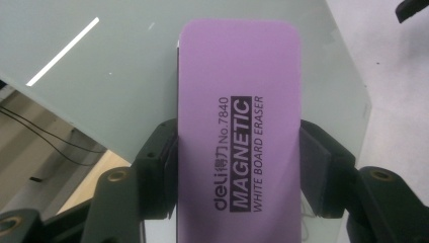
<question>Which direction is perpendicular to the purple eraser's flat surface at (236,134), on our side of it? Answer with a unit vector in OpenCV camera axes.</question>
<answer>x=0.07, y=-0.04, z=-1.00</answer>
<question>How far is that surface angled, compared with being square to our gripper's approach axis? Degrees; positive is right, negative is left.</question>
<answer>4</answer>
